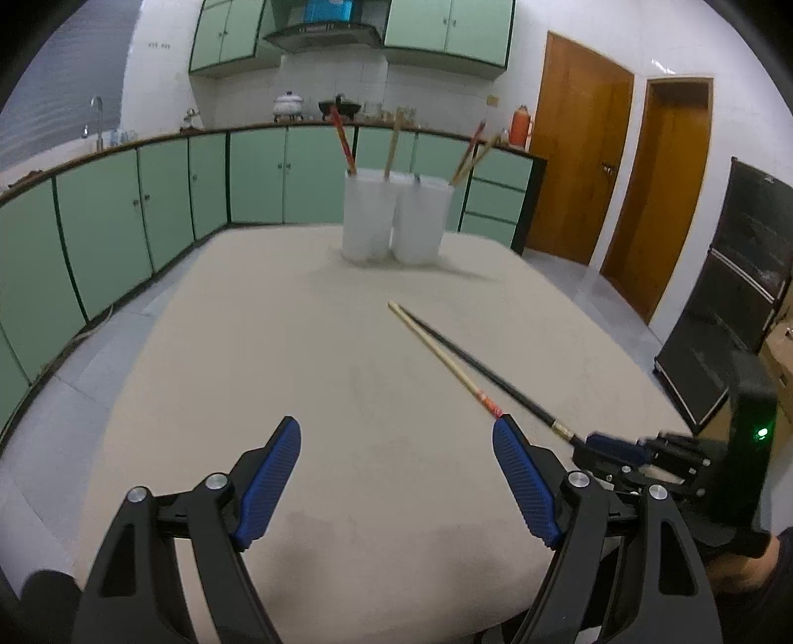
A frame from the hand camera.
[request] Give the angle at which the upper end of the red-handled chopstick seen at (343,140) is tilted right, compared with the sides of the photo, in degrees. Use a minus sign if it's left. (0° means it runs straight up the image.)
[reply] -18
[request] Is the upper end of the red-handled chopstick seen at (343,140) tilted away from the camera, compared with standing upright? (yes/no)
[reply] No
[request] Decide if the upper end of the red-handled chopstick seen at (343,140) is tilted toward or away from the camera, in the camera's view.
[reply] Toward
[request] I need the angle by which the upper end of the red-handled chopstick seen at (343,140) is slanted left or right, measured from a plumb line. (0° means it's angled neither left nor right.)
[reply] 23° left
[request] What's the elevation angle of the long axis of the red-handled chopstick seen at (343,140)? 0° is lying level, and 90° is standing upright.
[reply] 61°
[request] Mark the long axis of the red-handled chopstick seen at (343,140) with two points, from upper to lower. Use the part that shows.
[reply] (332,105) and (355,175)
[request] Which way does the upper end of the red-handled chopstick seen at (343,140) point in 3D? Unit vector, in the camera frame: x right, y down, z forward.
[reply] [-0.18, -0.53, -0.83]
